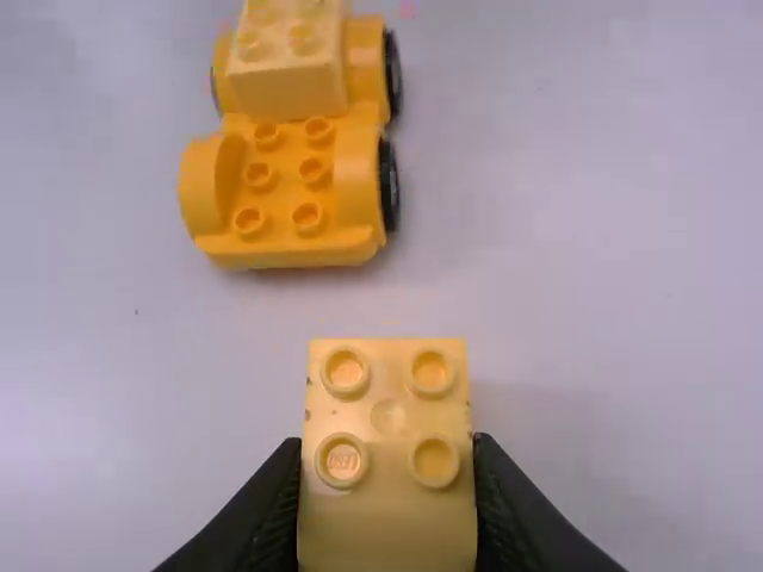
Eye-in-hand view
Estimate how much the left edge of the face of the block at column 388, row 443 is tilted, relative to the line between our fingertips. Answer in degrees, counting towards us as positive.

1

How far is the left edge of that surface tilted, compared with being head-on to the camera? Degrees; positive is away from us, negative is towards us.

-1

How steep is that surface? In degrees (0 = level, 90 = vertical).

9 degrees

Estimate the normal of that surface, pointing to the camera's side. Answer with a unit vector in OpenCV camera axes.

[0.00, -0.39, -0.92]

